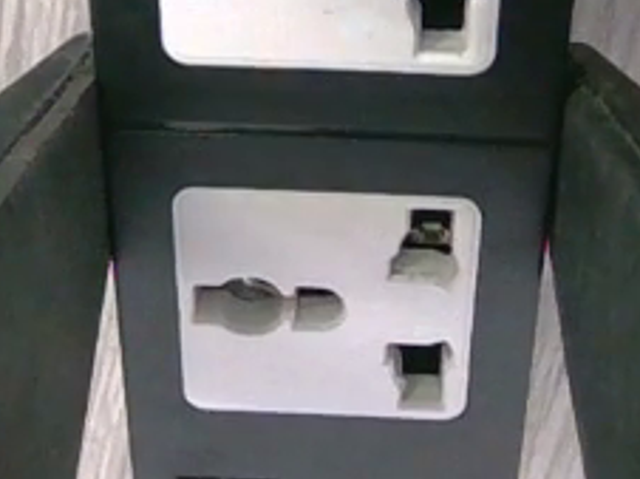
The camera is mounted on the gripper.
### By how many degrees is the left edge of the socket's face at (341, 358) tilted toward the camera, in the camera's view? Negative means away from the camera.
-2

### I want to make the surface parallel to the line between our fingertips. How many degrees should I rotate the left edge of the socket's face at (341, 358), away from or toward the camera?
turn it toward the camera by 1°

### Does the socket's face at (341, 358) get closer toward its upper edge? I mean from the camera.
yes

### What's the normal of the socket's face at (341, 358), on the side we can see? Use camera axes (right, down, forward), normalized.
[-0.03, 0.60, -0.80]

